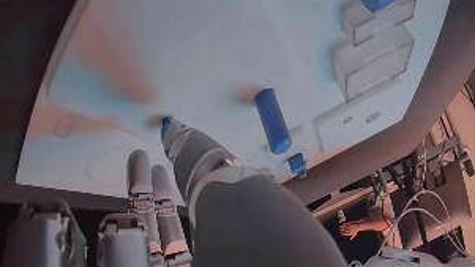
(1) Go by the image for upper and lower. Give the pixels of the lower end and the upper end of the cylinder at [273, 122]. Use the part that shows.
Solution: [283, 152] and [262, 91]
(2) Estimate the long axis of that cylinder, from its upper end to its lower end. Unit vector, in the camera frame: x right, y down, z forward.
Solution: [0.28, 0.82, -0.51]
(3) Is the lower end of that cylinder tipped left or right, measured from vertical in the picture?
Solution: Right
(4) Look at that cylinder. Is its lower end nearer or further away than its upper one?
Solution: Nearer
